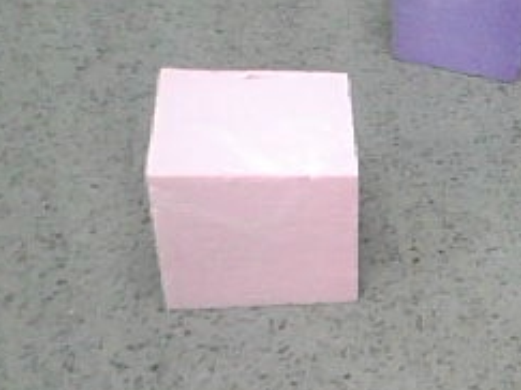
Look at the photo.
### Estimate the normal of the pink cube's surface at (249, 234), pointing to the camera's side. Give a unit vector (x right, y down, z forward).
(-0.03, 0.64, -0.77)

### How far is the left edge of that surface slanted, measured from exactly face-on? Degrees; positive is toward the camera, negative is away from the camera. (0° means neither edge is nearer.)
-3

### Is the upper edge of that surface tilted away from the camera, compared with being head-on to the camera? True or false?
False.

